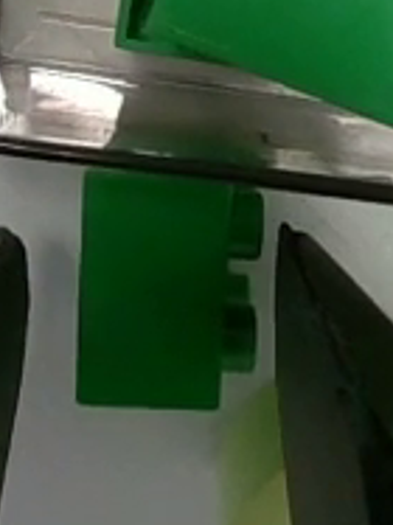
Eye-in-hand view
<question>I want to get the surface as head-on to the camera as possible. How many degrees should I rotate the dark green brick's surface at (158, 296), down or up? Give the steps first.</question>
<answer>Normal (right, down, forward): x=0.02, y=0.27, z=-0.96
Result: turn it up by 17 degrees</answer>
